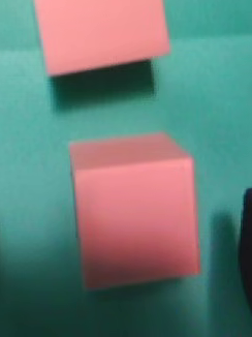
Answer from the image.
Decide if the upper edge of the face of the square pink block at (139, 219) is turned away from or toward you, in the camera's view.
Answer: toward
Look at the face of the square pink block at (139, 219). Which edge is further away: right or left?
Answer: right
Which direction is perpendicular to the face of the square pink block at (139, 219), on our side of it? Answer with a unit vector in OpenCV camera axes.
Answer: x=0.12, y=0.28, z=-0.95
